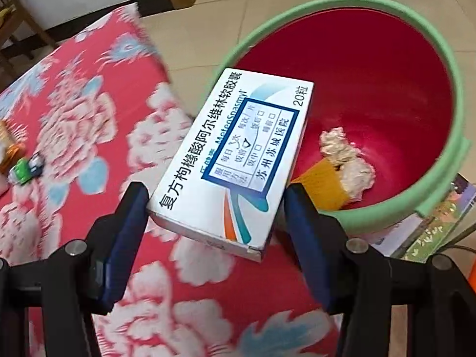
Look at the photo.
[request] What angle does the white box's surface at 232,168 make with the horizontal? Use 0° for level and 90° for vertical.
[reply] 13°
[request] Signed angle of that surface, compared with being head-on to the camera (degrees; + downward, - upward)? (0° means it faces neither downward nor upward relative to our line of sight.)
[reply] -27
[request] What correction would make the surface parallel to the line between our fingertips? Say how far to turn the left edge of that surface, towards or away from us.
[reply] turn it 6° towards us
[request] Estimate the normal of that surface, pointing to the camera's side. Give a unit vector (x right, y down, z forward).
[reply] [-0.05, -0.42, -0.91]
